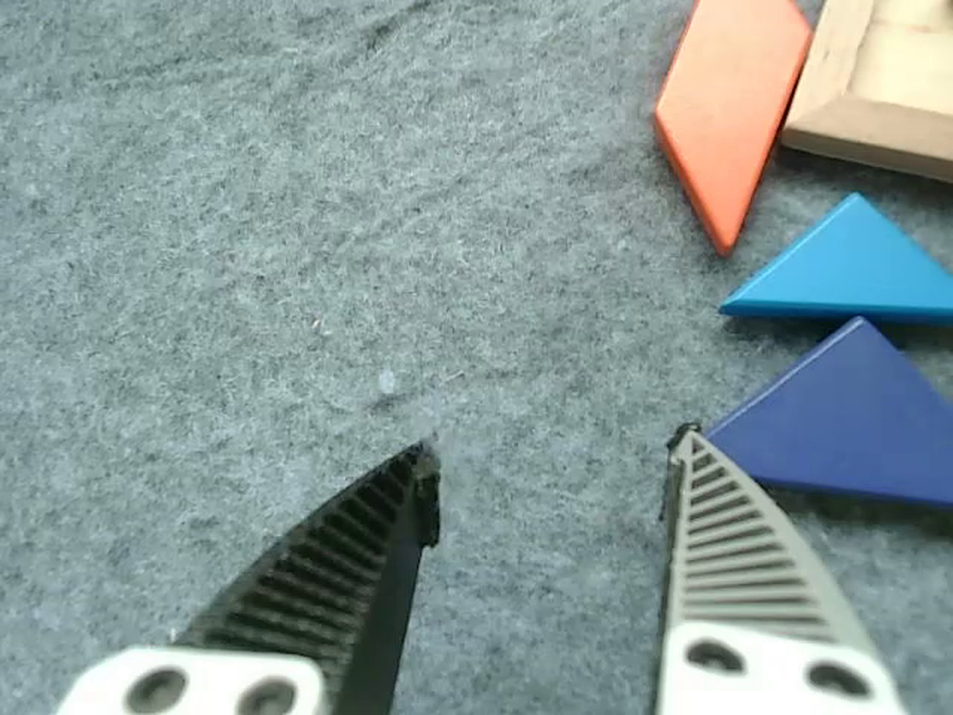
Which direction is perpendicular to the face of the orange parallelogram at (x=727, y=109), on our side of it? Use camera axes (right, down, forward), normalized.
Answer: (-0.22, -0.15, -0.97)
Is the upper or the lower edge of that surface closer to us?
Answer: Lower
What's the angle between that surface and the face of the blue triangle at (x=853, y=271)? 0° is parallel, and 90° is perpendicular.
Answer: 2 degrees
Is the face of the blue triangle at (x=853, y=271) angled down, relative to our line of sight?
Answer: Nope
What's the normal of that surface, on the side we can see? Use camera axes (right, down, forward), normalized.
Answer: (-0.24, -0.17, -0.95)
